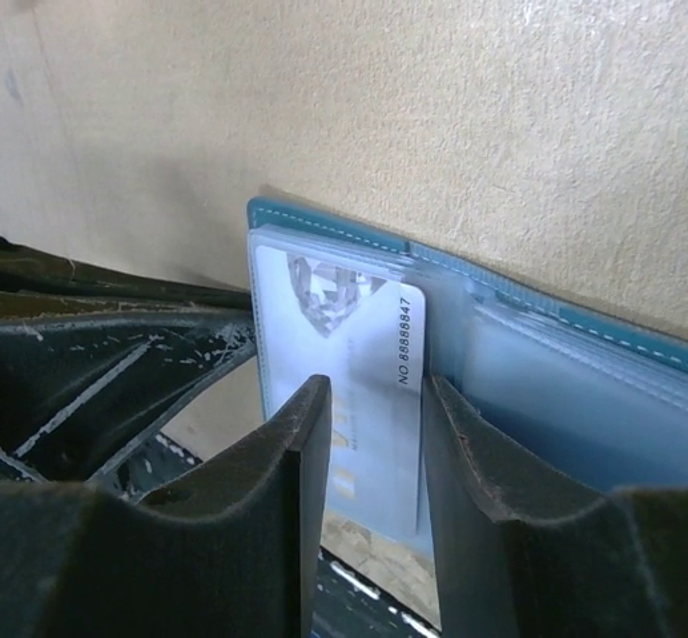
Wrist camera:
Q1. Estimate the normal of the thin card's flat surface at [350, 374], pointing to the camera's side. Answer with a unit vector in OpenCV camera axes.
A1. x=-0.58, y=0.33, z=-0.74

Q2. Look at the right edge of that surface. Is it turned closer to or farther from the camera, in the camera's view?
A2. Closer

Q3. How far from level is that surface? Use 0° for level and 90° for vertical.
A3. 10°

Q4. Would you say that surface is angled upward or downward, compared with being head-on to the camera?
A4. Down

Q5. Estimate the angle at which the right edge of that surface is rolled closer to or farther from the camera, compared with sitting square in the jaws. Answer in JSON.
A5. {"direction": "closer", "degrees": 32}

